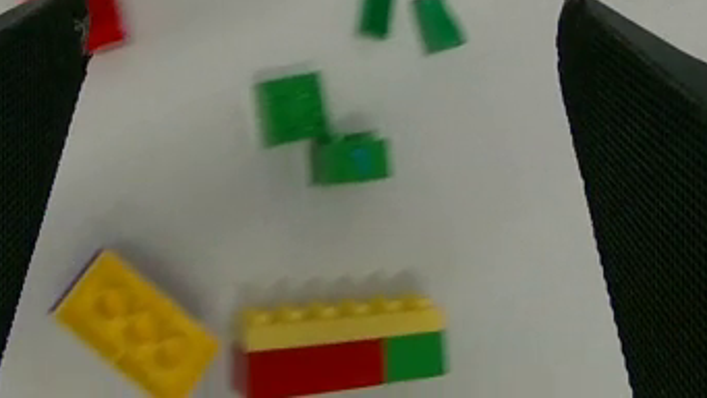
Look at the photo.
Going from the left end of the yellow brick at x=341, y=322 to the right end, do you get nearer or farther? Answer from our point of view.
farther
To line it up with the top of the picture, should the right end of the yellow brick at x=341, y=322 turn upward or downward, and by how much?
turn it downward by 6 deg
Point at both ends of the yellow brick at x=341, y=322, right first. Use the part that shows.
x=443, y=311 and x=237, y=333
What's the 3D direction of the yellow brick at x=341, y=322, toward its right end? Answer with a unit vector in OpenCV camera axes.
x=0.92, y=-0.04, z=0.38
